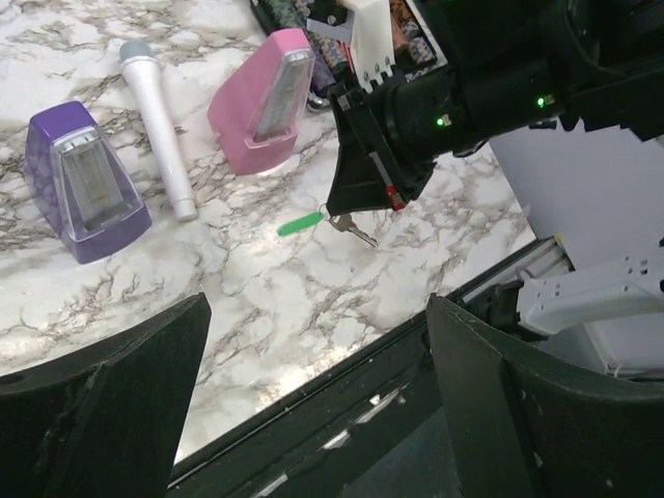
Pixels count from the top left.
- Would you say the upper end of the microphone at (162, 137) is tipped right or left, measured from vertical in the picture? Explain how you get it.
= Ends: upper (131, 40); lower (188, 220)
Result: Left
